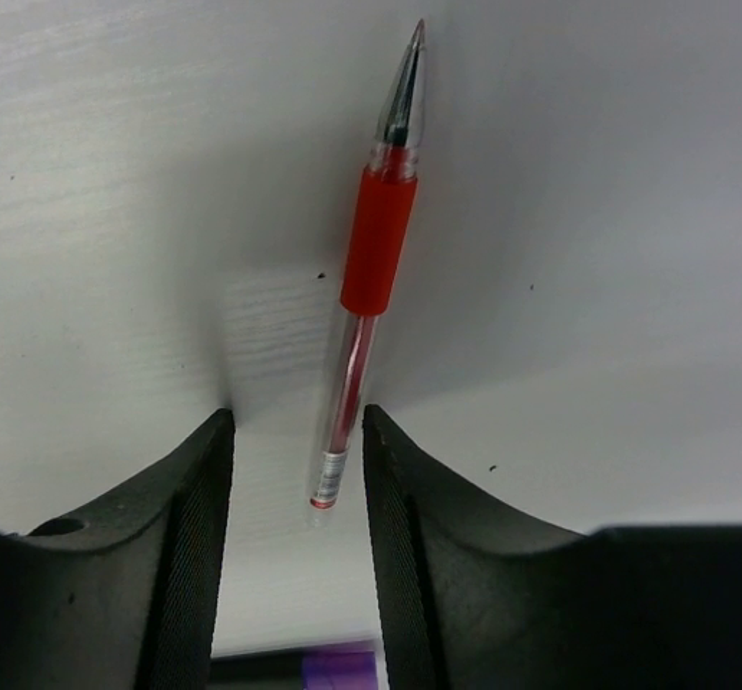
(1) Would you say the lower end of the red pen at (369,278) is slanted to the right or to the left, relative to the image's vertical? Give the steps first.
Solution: Ends: lower (322,509); upper (421,20)
Result: Left.
